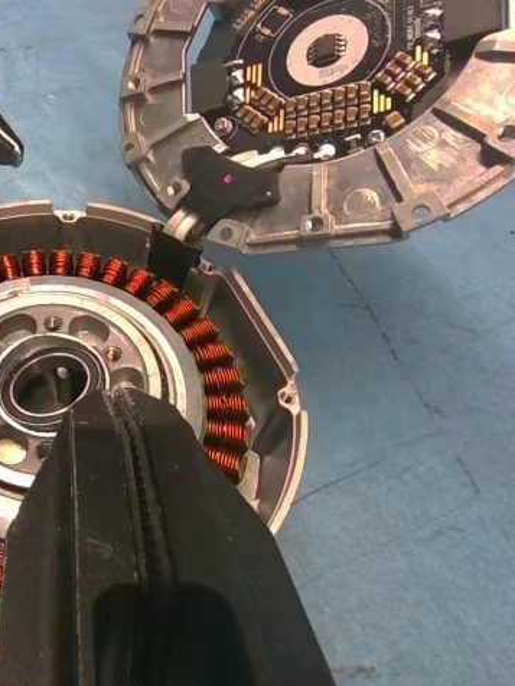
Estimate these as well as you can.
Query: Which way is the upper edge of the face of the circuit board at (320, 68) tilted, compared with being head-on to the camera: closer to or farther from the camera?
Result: Farther
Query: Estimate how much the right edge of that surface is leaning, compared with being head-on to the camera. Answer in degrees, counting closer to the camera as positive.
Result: 12
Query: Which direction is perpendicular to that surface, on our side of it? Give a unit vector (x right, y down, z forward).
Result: (-0.22, -0.17, -0.96)
